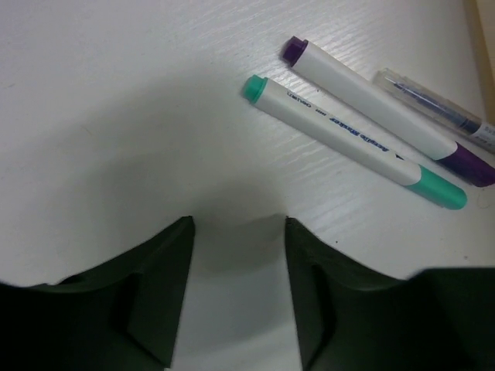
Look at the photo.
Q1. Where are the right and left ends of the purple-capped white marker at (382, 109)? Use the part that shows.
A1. (491, 185) and (287, 43)

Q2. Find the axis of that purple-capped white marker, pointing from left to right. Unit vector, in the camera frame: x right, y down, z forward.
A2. (0.86, 0.49, 0.16)

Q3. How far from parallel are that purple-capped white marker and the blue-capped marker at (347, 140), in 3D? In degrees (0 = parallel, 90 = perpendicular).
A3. 4 deg

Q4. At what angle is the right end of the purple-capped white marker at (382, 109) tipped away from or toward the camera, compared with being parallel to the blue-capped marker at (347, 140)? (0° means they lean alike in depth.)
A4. toward by 2 deg

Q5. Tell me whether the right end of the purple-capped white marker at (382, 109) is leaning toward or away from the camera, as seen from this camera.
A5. away

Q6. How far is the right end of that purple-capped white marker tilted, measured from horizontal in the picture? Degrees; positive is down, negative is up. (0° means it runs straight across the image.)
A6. 35

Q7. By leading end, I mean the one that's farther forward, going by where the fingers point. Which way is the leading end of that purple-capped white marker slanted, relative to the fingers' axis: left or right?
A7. left

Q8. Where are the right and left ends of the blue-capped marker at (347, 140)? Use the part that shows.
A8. (464, 205) and (246, 83)

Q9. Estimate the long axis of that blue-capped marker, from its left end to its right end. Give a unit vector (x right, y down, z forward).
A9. (0.89, 0.43, 0.17)

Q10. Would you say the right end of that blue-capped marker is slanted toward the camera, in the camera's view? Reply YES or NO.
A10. NO

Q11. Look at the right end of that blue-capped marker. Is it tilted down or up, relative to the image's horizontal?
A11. down

